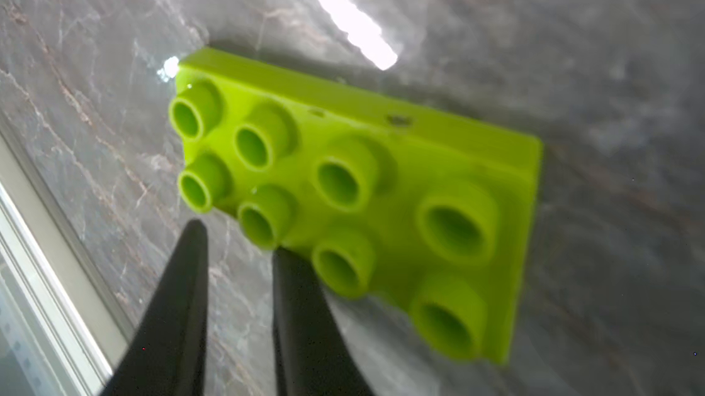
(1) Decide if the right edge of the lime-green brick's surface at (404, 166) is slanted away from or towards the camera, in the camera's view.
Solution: Towards.
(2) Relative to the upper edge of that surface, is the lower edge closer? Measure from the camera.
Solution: No.
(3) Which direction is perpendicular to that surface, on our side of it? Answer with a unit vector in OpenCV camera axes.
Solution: x=-0.39, y=0.56, z=-0.73
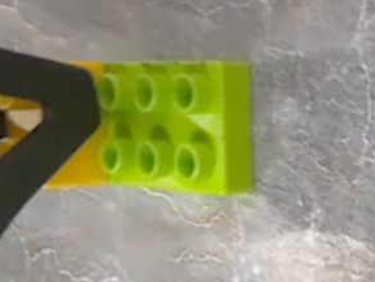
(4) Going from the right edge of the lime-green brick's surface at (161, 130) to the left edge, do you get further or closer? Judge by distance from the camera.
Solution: Further.
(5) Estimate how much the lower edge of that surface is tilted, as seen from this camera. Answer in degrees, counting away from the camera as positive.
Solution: 8
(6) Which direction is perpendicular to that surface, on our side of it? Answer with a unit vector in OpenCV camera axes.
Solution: x=-0.73, y=0.09, z=-0.68
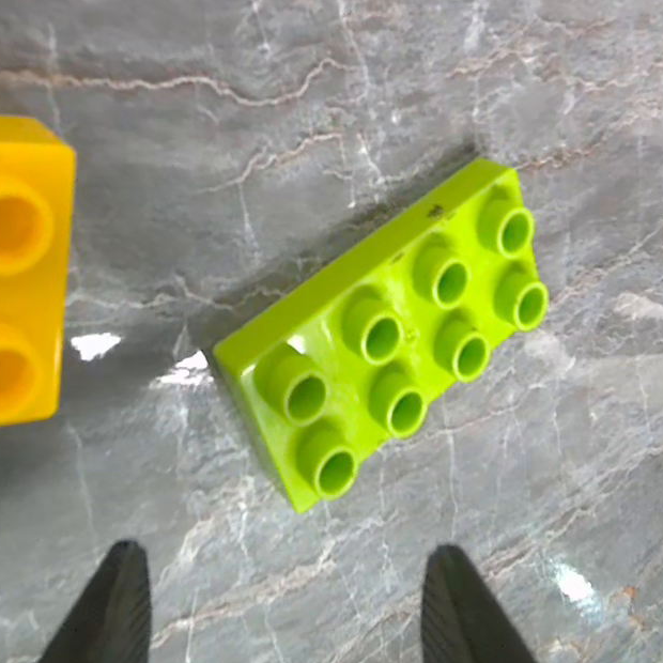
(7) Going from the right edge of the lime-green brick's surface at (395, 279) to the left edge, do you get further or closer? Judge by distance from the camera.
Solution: Closer.
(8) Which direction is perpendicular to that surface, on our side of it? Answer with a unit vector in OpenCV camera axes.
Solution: x=0.56, y=0.34, z=-0.76
